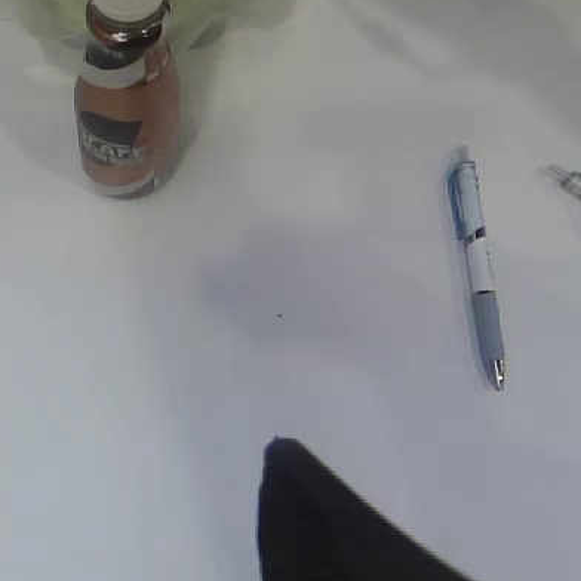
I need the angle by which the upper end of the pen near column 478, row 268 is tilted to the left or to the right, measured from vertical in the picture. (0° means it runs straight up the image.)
10 deg left
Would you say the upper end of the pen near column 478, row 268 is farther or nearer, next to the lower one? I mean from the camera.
farther
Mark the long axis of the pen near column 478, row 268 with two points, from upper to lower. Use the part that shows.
column 457, row 148 and column 500, row 390
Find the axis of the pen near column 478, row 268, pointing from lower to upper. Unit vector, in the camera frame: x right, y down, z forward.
(-0.08, -0.94, 0.32)
